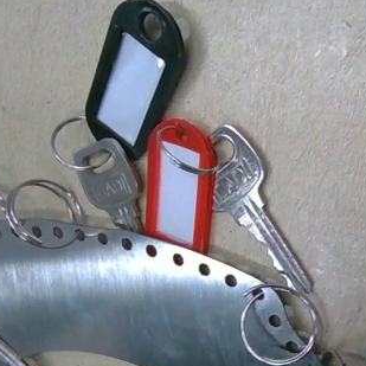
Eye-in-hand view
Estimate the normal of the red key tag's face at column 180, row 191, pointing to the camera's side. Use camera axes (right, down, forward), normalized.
(-0.58, 0.20, -0.79)

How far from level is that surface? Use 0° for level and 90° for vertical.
2°

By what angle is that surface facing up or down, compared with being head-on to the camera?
down by 15°

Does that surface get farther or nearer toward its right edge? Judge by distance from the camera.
nearer

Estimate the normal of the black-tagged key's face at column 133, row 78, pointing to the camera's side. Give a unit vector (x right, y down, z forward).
(-0.57, 0.29, -0.77)

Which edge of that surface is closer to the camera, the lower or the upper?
upper

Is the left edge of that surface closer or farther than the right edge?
farther

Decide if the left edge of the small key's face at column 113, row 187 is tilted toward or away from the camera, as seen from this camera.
away

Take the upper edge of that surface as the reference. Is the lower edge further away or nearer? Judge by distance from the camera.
further away

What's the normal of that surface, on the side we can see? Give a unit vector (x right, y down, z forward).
(-0.62, 0.28, -0.74)

